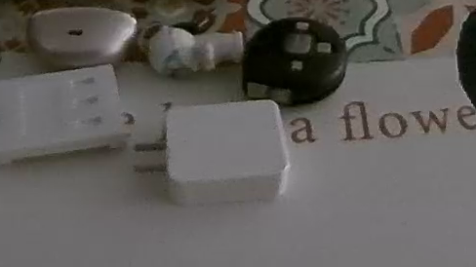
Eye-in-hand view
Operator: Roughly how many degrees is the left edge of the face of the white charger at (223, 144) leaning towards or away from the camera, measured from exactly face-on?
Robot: 0°
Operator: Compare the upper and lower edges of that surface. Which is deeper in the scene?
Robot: the upper edge
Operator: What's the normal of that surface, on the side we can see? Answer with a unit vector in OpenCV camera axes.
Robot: x=0.02, y=-0.57, z=-0.82
